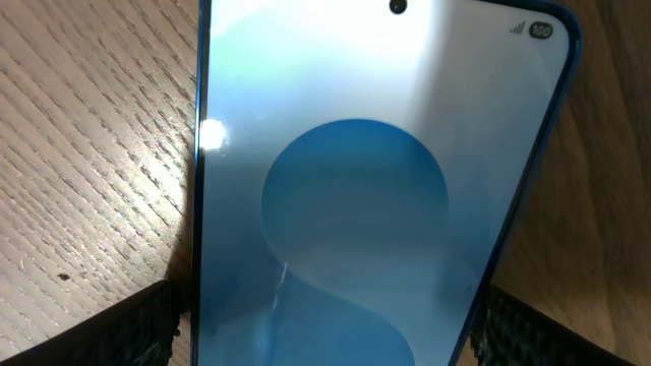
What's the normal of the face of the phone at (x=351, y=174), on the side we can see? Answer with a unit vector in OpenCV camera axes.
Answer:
(-0.01, 0.33, -0.94)
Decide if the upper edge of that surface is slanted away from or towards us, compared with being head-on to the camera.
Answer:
towards
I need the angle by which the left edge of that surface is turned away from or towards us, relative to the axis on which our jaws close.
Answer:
0 degrees
